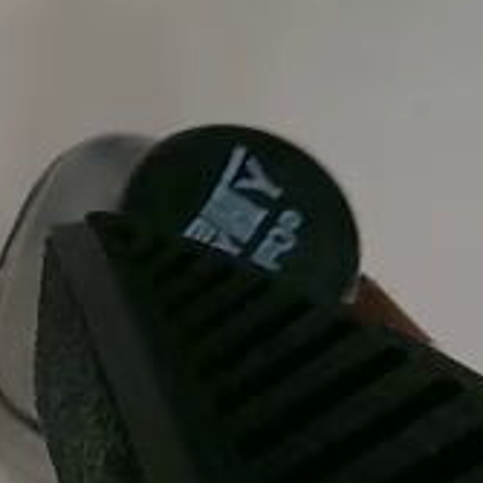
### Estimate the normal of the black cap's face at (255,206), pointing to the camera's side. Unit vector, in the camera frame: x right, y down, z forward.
x=0.26, y=-0.27, z=-0.93

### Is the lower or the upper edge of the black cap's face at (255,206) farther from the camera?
Upper

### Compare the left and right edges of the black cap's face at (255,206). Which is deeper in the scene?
Right

